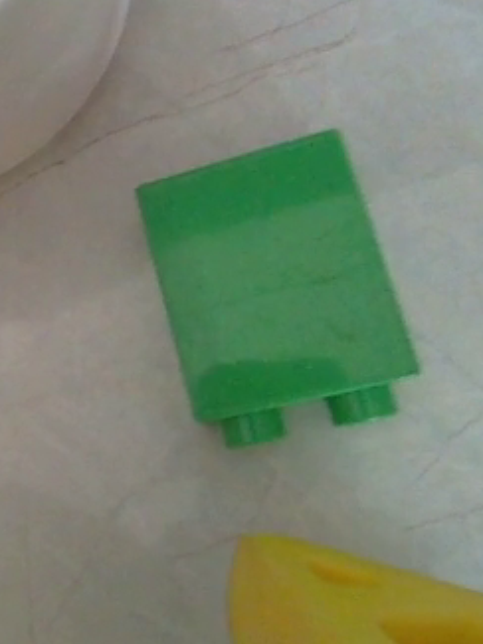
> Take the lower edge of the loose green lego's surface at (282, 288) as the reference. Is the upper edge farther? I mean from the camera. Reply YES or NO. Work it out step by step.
Normal (right, down, forward): x=0.01, y=-0.11, z=-0.99
Result: YES
